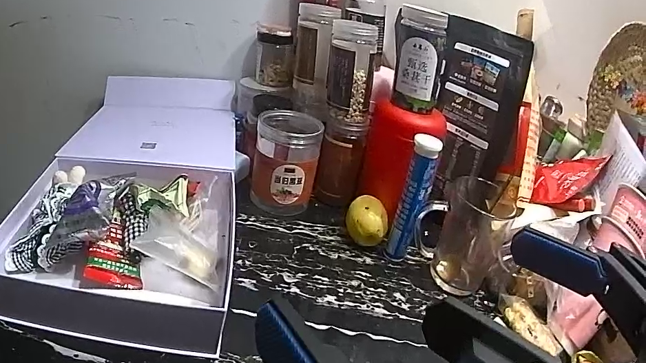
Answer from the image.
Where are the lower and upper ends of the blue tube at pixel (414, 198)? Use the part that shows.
(391, 259) and (432, 135)

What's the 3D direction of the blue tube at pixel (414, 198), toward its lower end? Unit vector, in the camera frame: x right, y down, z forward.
(-0.21, 0.87, 0.44)

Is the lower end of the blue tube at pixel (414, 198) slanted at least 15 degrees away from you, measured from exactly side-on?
Yes.

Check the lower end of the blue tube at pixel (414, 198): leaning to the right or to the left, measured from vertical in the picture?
Left.

